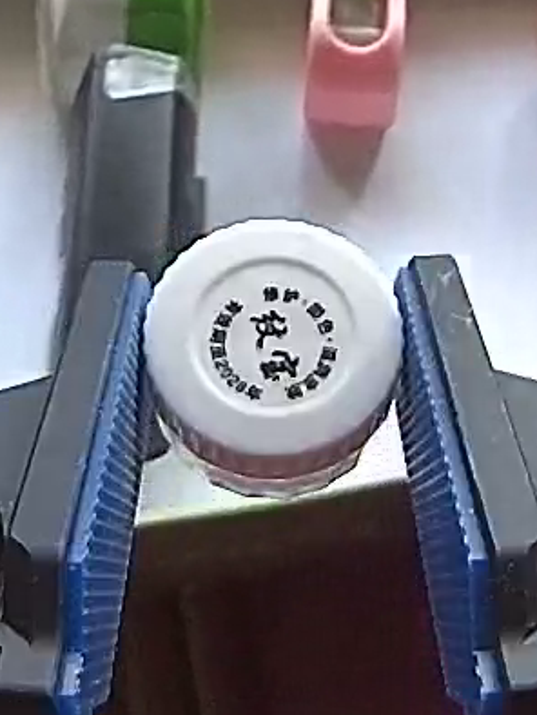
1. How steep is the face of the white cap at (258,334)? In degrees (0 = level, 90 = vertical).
7 deg.
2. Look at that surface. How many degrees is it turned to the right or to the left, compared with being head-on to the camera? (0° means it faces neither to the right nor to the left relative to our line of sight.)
0 deg.
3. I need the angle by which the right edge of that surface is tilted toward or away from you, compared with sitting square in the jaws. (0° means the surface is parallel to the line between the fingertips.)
1 deg toward.
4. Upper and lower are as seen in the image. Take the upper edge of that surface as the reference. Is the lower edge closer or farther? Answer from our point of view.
Closer.
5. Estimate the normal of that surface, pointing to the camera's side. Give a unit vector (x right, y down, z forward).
x=0.00, y=-0.34, z=-0.94
